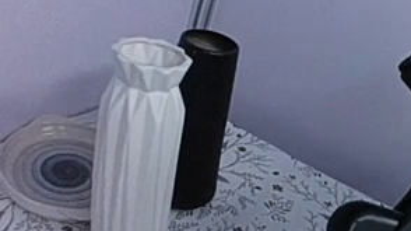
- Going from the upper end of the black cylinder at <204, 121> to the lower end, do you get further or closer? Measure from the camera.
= further
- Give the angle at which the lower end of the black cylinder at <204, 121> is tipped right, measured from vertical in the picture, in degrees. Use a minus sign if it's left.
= -7
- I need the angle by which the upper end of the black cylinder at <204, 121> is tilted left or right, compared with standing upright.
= 5° left
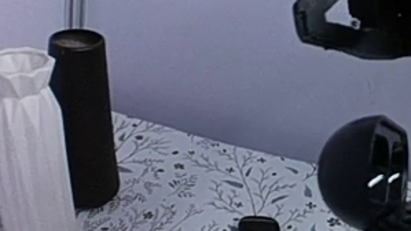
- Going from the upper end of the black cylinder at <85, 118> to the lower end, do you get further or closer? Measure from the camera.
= further
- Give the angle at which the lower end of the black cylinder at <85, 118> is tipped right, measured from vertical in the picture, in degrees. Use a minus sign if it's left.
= 8
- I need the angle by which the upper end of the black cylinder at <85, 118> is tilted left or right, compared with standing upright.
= 4° left
